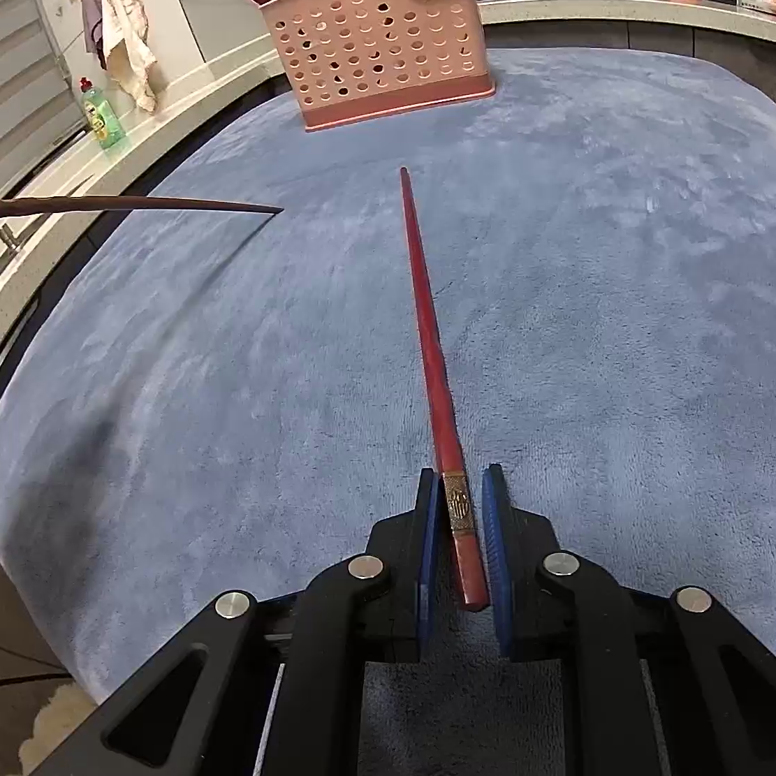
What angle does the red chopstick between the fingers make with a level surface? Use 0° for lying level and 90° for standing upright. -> 1 degree
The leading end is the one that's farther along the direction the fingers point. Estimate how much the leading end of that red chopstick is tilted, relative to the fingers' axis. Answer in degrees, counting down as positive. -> -37
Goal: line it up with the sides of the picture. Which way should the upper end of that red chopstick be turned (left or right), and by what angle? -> turn it 10 degrees right
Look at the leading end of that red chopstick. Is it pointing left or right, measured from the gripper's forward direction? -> left
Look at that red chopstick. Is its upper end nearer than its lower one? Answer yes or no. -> no
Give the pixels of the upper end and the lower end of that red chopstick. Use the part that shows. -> [402, 167] and [478, 610]
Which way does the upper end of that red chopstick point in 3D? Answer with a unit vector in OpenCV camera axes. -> (-0.06, -0.79, 0.61)
